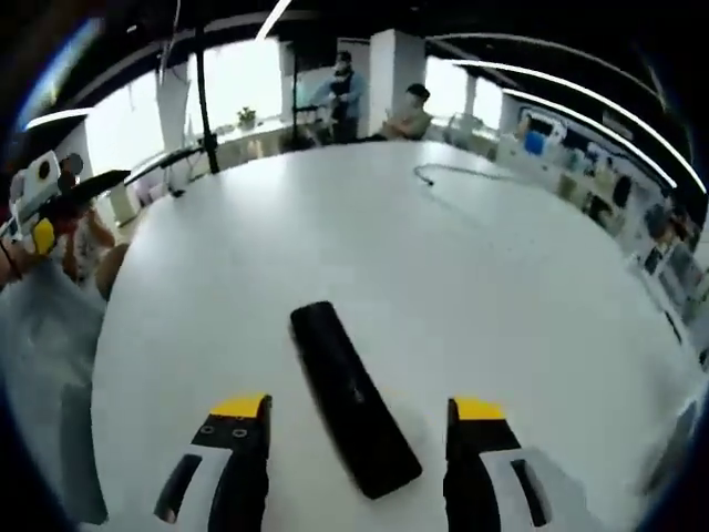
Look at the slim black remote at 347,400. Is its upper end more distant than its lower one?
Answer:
yes
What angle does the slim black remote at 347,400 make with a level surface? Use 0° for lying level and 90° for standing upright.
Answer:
1 degree
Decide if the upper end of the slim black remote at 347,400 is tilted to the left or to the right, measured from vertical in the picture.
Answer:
to the left
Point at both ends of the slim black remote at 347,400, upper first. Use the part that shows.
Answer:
304,305 and 396,490
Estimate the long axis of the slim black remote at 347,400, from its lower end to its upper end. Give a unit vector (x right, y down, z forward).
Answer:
(-0.42, -0.57, 0.70)
